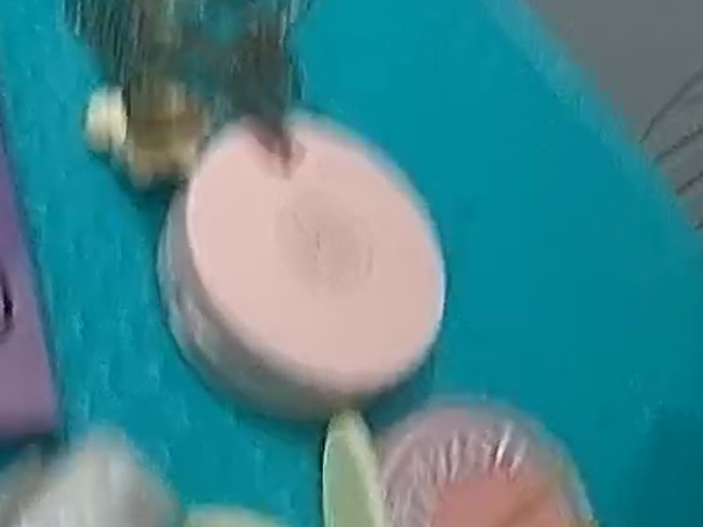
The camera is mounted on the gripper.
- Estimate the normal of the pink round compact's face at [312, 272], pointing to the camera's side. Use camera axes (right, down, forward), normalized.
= (0.49, -0.42, -0.77)
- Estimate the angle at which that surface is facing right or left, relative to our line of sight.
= 30° right
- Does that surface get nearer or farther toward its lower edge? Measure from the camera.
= nearer
